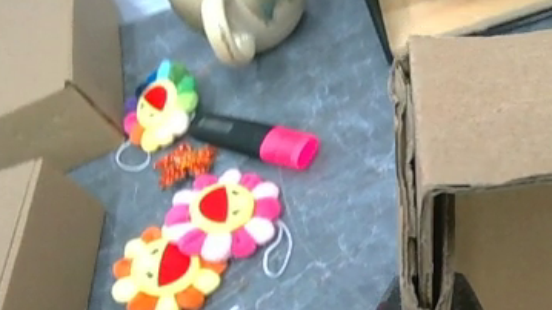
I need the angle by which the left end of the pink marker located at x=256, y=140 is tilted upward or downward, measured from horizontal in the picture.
16° up
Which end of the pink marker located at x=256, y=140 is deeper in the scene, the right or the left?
Left
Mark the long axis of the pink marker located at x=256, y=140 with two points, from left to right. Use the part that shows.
x=191, y=122 and x=316, y=157
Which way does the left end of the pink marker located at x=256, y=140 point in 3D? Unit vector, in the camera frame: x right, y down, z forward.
[-0.71, -0.20, 0.67]
